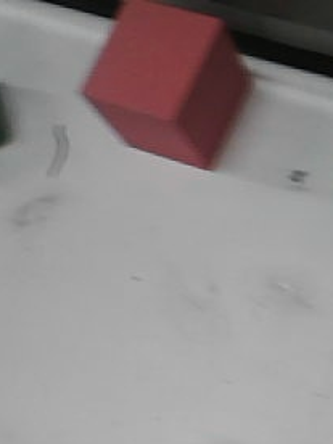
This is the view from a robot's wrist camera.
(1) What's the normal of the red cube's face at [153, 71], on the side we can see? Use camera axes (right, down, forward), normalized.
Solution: (-0.37, -0.37, -0.85)
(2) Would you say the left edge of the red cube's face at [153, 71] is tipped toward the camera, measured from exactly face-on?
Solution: nope
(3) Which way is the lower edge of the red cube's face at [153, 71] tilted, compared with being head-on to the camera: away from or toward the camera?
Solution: toward
